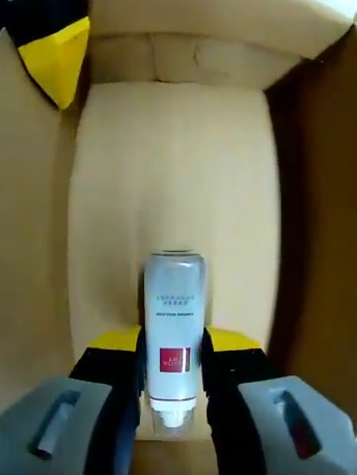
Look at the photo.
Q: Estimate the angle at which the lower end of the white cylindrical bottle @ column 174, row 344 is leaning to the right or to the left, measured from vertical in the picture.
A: 0°
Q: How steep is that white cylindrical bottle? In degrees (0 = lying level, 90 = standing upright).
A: 2°
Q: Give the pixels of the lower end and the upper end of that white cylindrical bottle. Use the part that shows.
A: column 172, row 435 and column 174, row 251
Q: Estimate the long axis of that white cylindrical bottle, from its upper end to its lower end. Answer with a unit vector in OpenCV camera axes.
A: (0.01, 1.00, 0.00)
